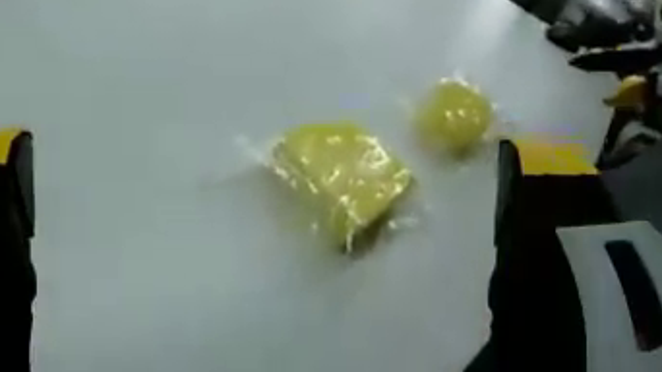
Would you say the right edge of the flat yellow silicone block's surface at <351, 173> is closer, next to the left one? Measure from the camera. no
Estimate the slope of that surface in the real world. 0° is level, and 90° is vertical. 2 deg
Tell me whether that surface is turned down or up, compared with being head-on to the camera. up
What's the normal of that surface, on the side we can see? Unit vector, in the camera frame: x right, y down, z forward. [0.37, -0.57, -0.74]
